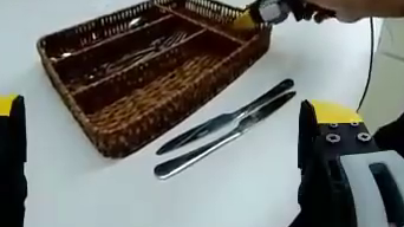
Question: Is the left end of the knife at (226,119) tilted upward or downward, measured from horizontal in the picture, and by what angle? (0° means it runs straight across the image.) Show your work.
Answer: Ends: left (154,149); right (292,81)
Result: 26° down

